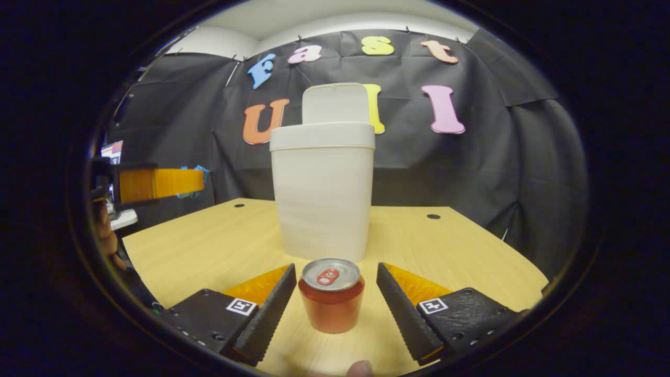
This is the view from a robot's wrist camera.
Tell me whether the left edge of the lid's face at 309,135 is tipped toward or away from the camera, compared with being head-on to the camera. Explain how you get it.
Normal (right, down, forward): (-0.16, 0.17, -0.97)
Result: Away
